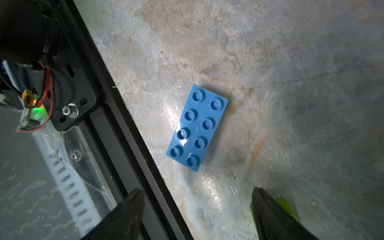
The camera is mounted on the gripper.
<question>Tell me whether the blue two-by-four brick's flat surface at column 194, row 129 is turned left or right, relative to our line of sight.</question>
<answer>Left.</answer>
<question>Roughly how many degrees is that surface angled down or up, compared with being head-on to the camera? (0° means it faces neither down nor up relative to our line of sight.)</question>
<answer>9 deg down.</answer>
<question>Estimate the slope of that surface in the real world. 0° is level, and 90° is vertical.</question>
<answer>2 deg.</answer>
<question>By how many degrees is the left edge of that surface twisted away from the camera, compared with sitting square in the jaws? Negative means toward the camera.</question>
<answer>8</answer>
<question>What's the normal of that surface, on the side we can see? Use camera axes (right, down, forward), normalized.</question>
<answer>[-0.17, 0.08, -0.98]</answer>
